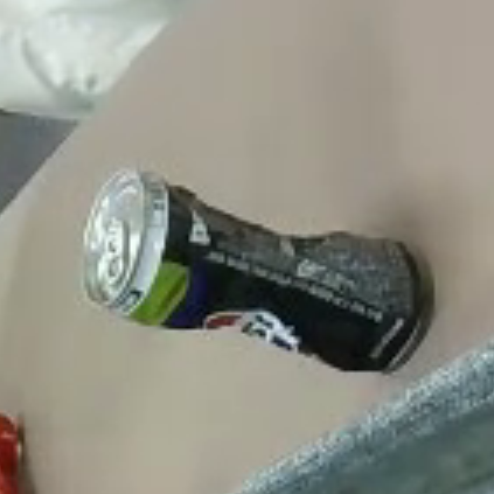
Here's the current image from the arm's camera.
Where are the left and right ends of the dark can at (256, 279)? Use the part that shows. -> (82, 241) and (429, 321)
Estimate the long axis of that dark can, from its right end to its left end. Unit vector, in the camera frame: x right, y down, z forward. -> (-0.88, -0.20, -0.43)
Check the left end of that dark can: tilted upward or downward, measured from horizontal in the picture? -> upward
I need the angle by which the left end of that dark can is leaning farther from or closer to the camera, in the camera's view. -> closer to the camera by 27°
